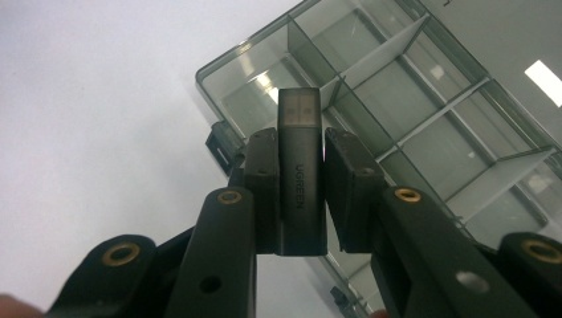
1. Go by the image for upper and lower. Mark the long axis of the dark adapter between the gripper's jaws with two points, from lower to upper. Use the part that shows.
(304, 255) and (299, 88)
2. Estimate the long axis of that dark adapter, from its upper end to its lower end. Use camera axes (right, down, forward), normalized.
(0.02, 0.98, -0.20)
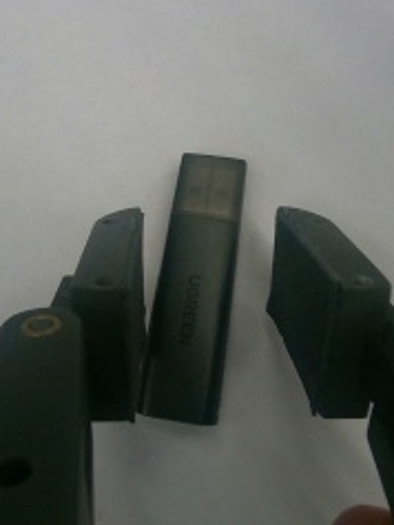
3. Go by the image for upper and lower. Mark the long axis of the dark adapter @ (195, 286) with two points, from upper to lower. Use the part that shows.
(215, 156) and (175, 419)
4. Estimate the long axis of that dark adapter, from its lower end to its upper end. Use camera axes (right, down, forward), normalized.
(0.15, -0.97, 0.21)
